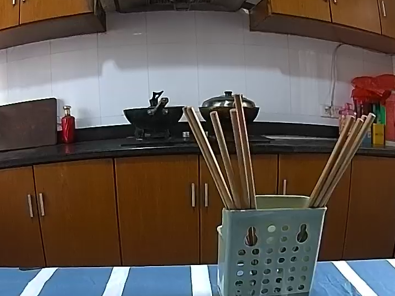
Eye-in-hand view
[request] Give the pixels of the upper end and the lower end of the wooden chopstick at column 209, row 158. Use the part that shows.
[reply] column 186, row 106 and column 231, row 210
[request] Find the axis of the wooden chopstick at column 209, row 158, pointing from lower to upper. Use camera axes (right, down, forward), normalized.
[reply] [-0.39, -0.90, -0.17]
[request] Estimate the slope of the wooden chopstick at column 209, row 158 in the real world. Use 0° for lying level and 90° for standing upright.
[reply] 66 degrees
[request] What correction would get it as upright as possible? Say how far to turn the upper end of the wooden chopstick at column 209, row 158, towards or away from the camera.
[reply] turn it 7 degrees away from the camera
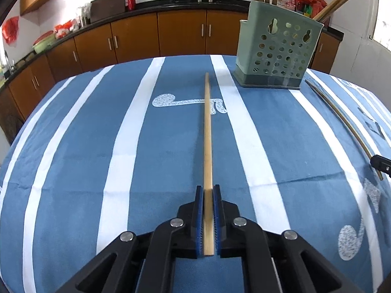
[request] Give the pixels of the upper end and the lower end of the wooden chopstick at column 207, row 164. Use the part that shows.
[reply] column 207, row 72 and column 208, row 255
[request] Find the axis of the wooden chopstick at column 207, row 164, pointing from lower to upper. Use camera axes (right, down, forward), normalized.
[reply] [0.04, -0.76, 0.65]
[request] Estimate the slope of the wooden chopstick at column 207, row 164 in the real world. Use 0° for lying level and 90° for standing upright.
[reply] 1 degree
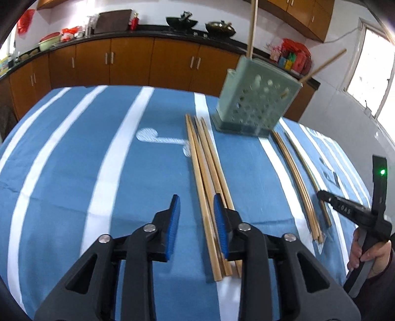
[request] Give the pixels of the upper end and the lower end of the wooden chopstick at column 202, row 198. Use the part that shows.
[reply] column 186, row 114 and column 218, row 281
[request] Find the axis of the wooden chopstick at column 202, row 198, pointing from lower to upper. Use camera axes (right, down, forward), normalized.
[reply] [-0.15, -0.75, 0.65]
